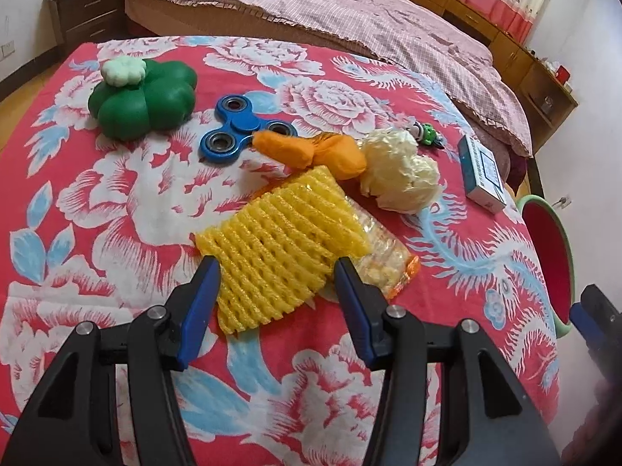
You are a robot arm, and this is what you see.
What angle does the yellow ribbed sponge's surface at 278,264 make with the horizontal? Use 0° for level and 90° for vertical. 25 degrees
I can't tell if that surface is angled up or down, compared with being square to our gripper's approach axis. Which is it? Up
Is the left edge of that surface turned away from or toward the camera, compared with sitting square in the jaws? Away
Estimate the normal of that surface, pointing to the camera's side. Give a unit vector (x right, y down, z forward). x=-0.03, y=-0.16, z=-0.99
